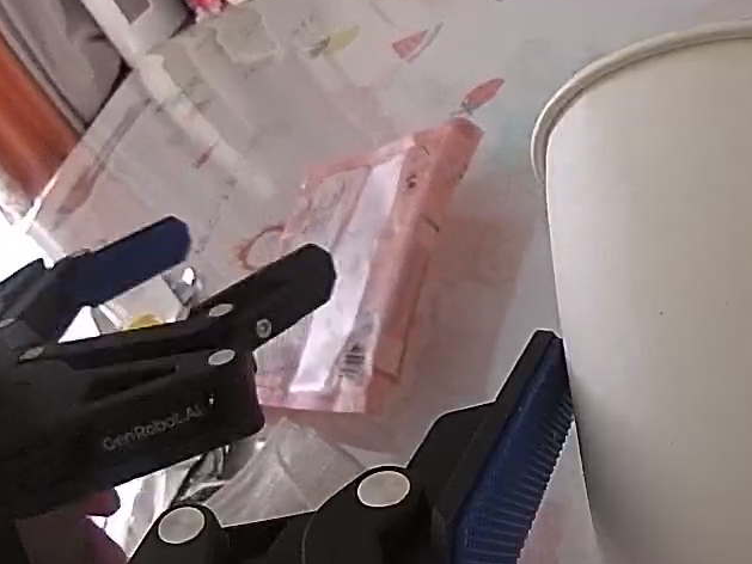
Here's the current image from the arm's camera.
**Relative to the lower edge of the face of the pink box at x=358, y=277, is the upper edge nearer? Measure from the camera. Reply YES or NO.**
NO

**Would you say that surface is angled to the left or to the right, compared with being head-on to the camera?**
Left

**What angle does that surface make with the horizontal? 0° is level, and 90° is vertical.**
6°

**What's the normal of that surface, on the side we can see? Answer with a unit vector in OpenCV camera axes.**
x=-0.68, y=-0.52, z=-0.51

